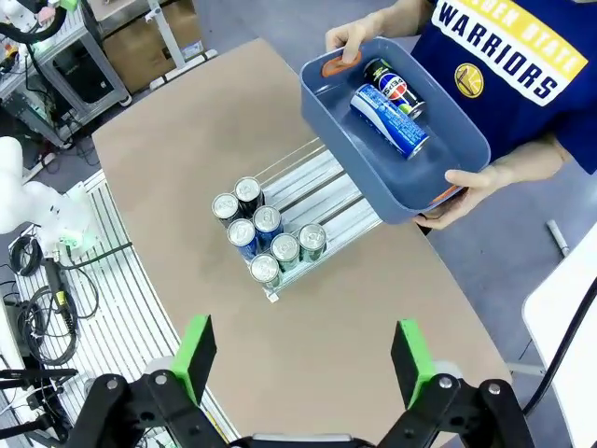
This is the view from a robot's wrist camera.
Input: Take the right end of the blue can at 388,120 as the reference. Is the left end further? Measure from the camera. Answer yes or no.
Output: Yes.
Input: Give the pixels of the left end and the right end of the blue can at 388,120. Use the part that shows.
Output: 355,92 and 420,149
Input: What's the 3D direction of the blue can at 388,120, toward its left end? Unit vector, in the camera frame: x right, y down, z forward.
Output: x=-0.66, y=-0.72, z=0.23
